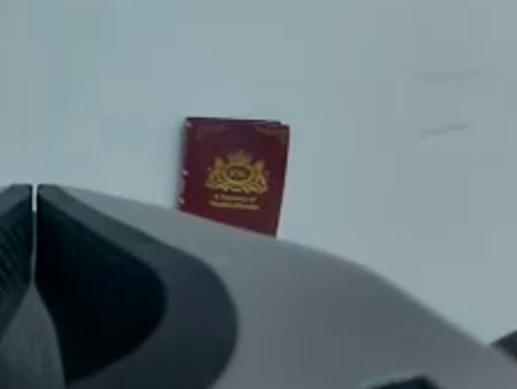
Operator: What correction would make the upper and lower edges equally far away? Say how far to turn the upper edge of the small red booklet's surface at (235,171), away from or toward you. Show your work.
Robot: Normal (right, down, forward): (0.15, 0.34, -0.93)
Result: turn it away from me by 17 deg
